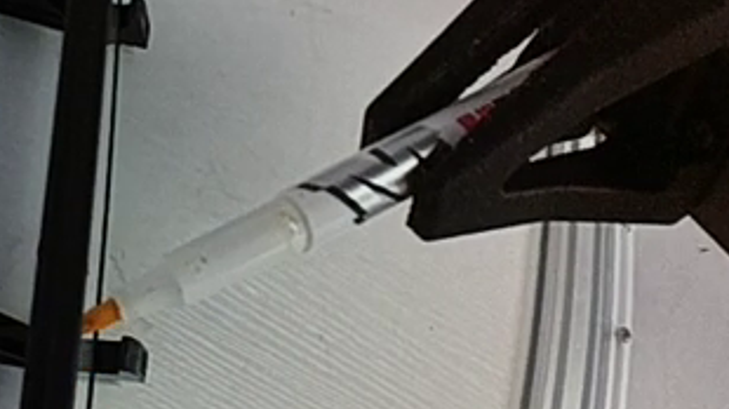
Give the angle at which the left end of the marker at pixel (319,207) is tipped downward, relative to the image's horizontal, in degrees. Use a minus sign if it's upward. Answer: 30
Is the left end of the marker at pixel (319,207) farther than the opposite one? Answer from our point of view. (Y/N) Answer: N
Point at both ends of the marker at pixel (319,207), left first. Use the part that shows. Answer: (86,335) and (545,65)
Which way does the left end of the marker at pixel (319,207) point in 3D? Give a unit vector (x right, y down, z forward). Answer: x=-0.78, y=0.46, z=-0.42
